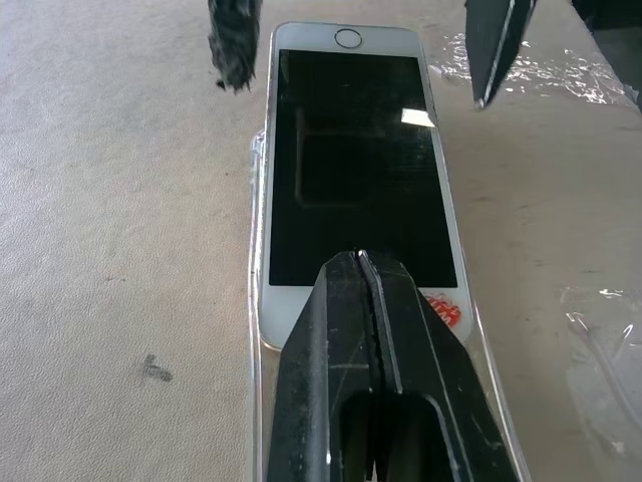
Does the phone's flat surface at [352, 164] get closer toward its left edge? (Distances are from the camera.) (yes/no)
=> yes
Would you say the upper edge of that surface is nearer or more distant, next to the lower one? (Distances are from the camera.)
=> more distant
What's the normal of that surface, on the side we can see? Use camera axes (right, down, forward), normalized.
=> x=0.10, y=-0.43, z=-0.90
